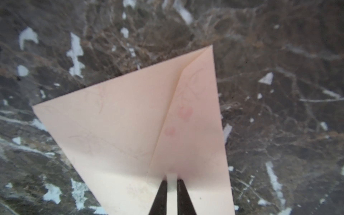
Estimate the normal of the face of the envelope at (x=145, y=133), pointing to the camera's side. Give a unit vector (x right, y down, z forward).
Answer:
x=-0.02, y=0.37, z=-0.93
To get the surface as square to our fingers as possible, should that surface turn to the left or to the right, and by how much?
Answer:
turn it 2 degrees to the right
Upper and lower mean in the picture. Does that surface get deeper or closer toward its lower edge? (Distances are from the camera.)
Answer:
deeper
